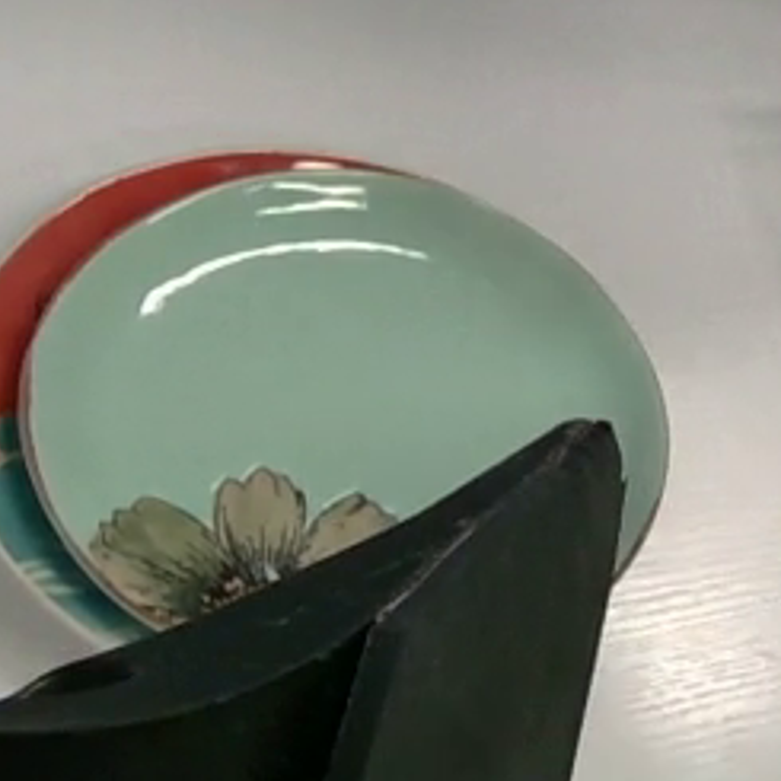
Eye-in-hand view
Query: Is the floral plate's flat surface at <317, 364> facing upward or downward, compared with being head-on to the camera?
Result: upward
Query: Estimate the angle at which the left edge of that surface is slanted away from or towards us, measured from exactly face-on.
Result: 5 degrees towards us
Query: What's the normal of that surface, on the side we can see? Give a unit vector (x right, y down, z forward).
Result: (0.12, -0.45, -0.89)
